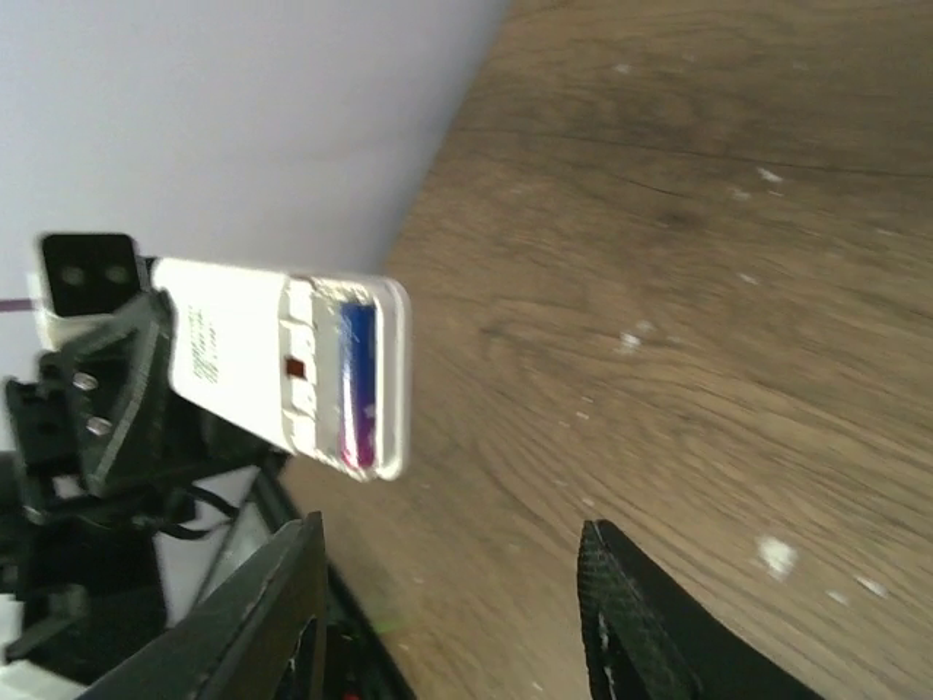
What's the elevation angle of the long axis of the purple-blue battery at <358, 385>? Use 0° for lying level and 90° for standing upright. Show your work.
Ends: upper <358, 302>; lower <357, 469>
Axis, lower to upper (right, down, forward): x=0.04, y=-0.99, z=-0.17
Up: x=-0.69, y=-0.27, z=-0.67
Result: 21°
